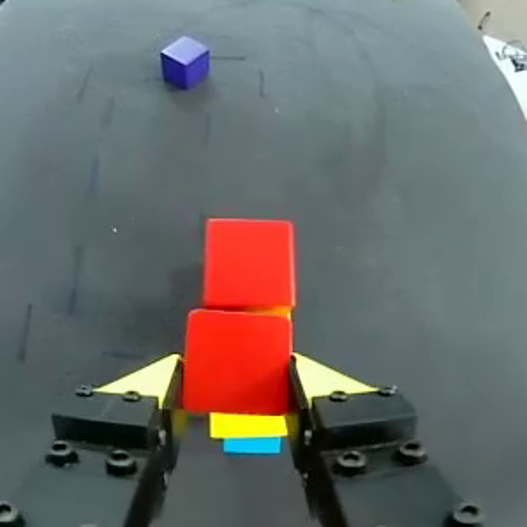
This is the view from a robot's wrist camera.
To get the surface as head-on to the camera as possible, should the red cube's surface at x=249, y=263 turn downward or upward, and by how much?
turn it 20 degrees down
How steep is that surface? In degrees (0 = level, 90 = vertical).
2 degrees
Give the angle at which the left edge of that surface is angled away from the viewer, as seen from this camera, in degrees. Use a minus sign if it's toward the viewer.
-5
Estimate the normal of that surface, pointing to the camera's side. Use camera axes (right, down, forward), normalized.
(0.11, -0.33, -0.94)
